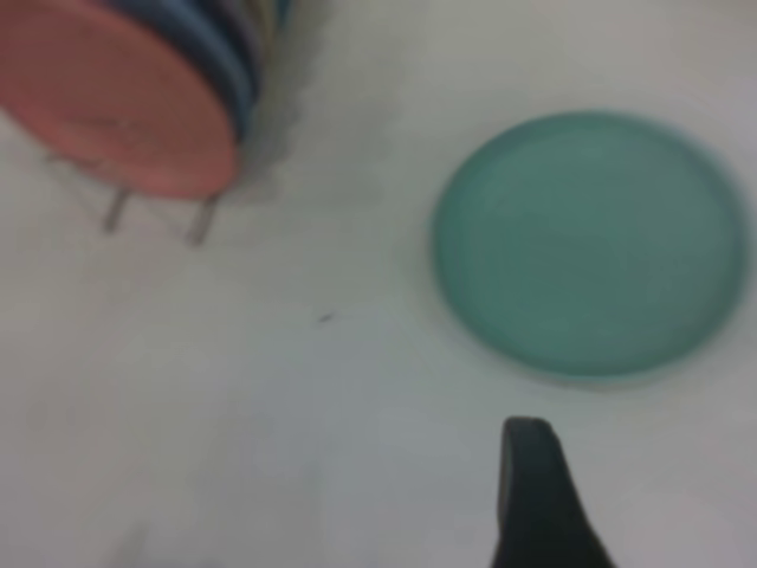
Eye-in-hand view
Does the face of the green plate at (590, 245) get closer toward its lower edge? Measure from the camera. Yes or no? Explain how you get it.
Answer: Normal (right, down, forward): (-0.25, -0.44, -0.86)
Result: Yes.
